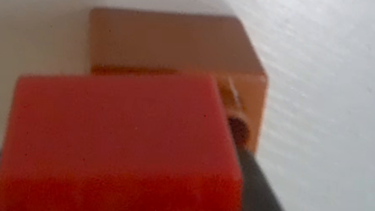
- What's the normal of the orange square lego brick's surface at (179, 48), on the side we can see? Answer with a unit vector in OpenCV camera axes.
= x=0.13, y=-0.77, z=-0.62
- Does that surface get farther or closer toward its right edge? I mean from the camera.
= farther
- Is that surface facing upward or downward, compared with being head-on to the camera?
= upward
